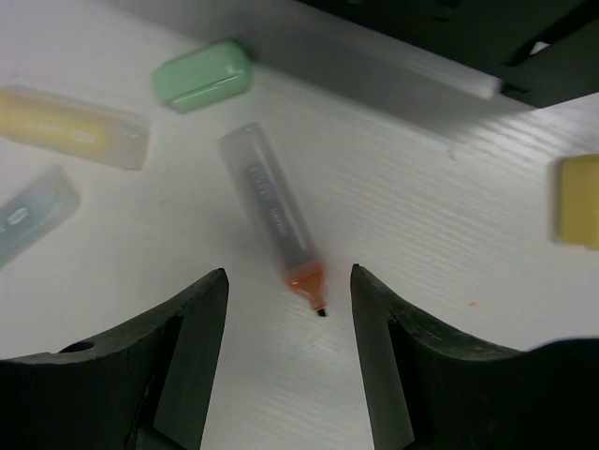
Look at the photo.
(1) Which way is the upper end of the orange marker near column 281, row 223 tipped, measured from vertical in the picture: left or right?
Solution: left
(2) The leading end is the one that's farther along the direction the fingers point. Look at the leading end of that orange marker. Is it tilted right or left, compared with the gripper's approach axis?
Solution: left
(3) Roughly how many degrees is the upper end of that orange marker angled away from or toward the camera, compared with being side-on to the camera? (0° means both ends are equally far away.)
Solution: 2° away
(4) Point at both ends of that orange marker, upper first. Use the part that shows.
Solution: column 236, row 129 and column 325, row 315
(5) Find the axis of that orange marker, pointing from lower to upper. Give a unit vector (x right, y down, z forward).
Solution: (-0.43, -0.90, 0.01)
